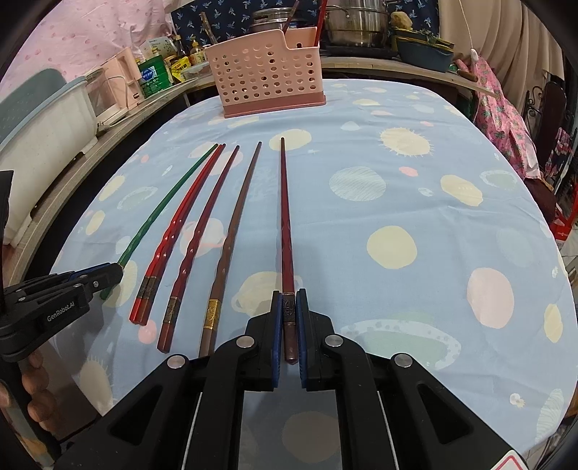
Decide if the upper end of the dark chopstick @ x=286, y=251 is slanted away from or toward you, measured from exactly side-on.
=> Away.
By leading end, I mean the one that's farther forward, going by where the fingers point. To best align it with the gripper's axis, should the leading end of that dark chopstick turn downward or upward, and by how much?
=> Turn it 35° down.
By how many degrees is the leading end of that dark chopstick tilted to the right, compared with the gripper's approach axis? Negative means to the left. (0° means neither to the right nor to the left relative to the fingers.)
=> -3
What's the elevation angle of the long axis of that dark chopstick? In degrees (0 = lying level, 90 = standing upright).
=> 3°.
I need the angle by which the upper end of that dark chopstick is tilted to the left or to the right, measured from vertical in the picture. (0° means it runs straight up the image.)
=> 2° left.
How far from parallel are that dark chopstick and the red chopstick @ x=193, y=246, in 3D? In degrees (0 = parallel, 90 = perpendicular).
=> 7°.
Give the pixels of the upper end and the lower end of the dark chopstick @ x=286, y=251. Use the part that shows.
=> x=282, y=137 and x=292, y=364
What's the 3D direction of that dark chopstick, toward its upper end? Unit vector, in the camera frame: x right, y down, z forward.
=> [-0.04, -0.74, 0.67]
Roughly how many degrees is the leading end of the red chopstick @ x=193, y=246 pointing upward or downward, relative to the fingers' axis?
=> 38° up.
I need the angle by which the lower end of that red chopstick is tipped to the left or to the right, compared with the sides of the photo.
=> 20° left.
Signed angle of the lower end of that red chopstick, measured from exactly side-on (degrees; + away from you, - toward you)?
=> -39
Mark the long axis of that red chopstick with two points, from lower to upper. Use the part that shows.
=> x=162, y=352 and x=238, y=145
